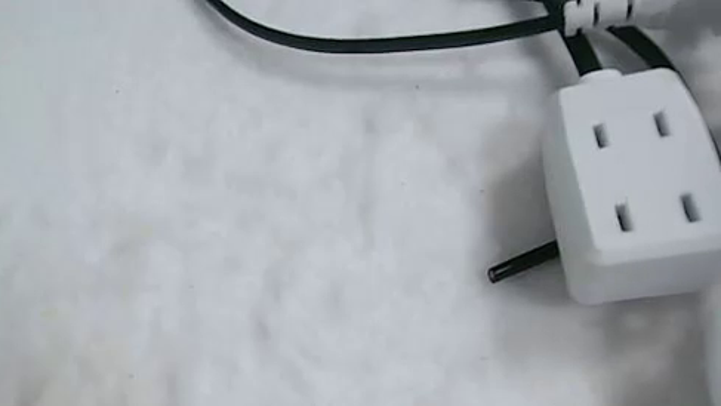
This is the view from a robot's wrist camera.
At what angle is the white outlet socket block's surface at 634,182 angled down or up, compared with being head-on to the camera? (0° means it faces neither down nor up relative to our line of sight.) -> Up by 34°
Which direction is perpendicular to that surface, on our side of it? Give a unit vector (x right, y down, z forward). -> [-0.14, -0.54, -0.83]
